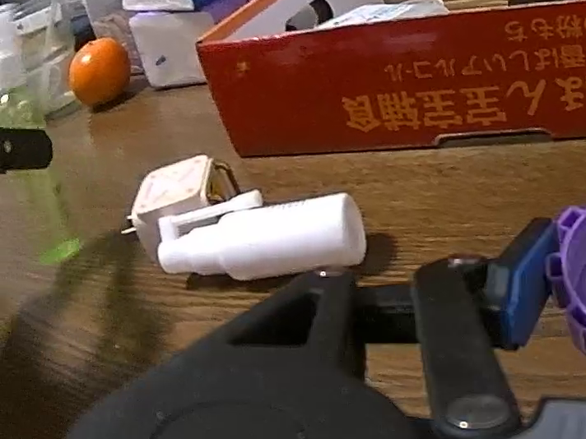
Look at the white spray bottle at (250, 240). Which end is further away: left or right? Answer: the left end
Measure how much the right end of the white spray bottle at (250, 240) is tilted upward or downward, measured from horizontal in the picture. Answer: upward by 5 deg
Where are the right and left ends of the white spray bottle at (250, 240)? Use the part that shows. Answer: (365, 229) and (138, 248)
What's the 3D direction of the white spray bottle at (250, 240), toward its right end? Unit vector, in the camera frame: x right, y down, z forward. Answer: (0.86, -0.11, -0.49)
